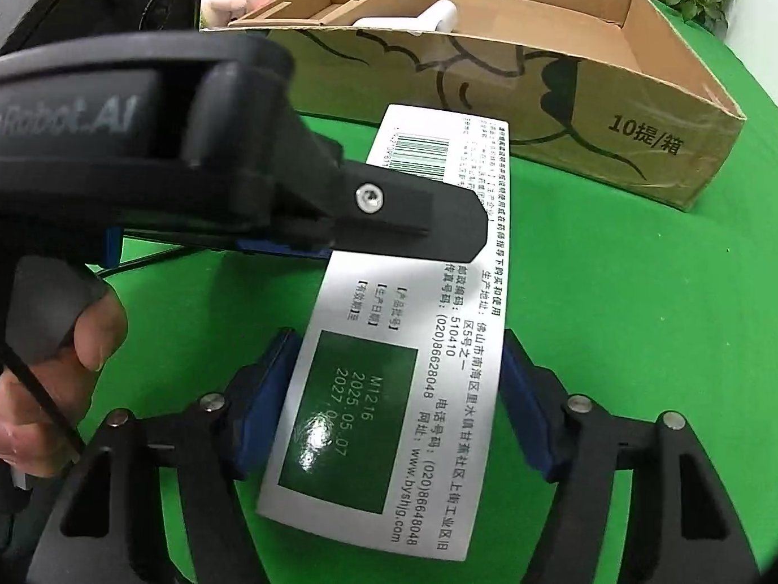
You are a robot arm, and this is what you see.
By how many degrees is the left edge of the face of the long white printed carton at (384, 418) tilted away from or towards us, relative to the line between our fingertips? 1 degree away from us
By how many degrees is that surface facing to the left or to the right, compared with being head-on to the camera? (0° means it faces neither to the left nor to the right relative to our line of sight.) 3 degrees to the left
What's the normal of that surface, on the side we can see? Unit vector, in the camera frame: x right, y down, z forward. (-0.03, -0.35, -0.94)
